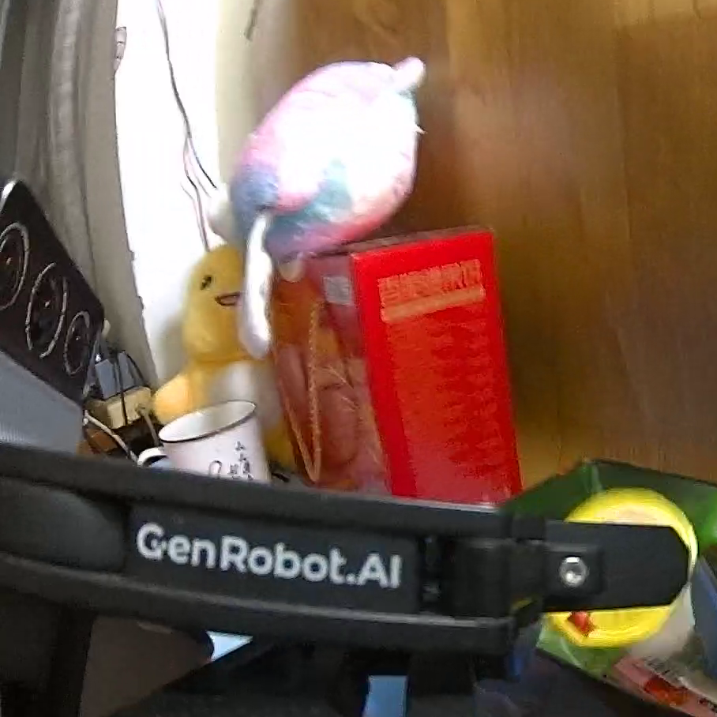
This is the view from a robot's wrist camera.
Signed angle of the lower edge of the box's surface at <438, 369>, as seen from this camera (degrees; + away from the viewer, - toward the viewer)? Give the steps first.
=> Normal (right, down, forward): x=0.41, y=0.11, z=-0.91
Result: 9
